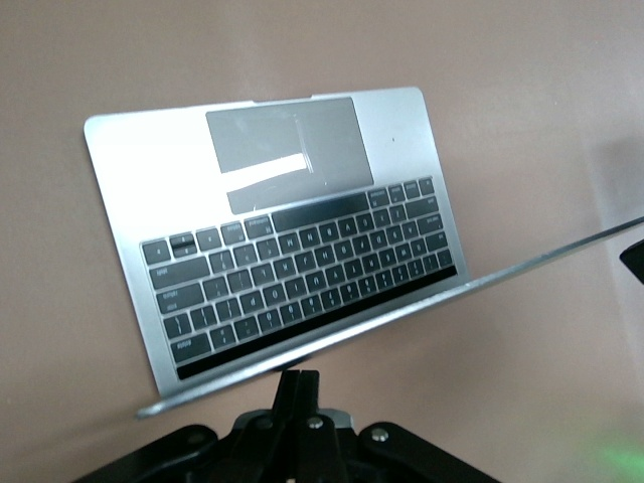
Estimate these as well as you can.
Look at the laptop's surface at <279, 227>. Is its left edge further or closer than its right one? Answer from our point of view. Closer.
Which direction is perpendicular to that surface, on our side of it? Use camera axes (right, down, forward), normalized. (0.42, -0.07, -0.91)
